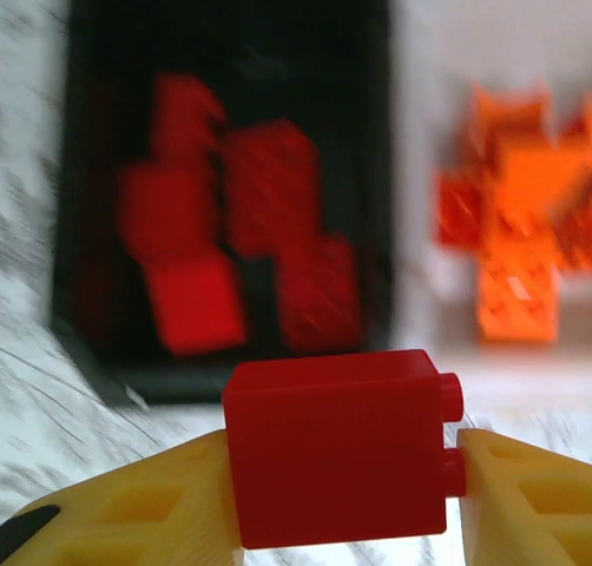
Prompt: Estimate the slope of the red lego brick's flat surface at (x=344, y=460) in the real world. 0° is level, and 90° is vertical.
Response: 11 deg

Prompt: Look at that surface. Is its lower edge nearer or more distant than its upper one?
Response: More distant

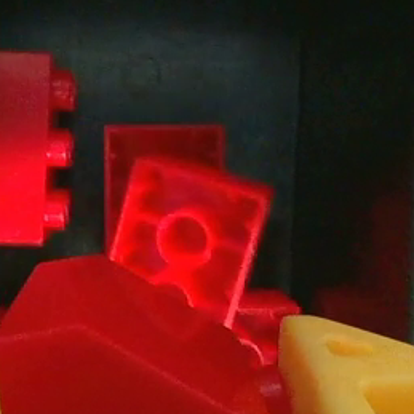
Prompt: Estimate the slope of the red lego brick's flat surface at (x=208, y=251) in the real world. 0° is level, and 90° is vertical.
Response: 14 deg

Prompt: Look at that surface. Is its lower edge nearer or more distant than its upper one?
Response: More distant

